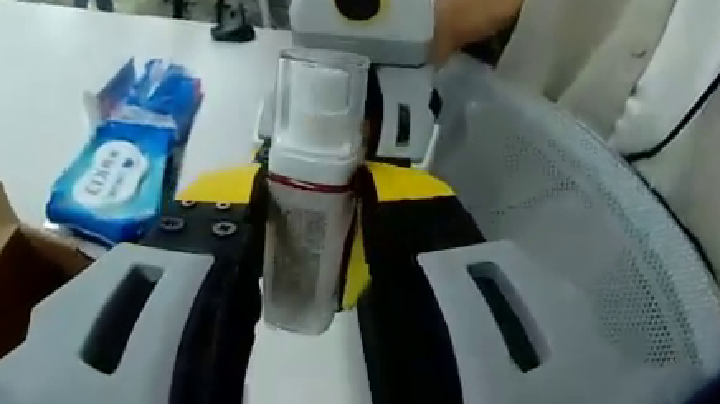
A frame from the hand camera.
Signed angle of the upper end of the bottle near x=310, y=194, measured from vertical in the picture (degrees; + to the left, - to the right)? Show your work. Ends: upper x=324, y=51; lower x=296, y=332
Result: -6
